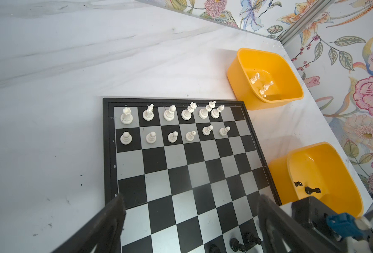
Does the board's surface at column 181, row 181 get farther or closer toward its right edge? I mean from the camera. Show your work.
Normal (right, down, forward): (0.38, -0.38, -0.85)
Result: Farther

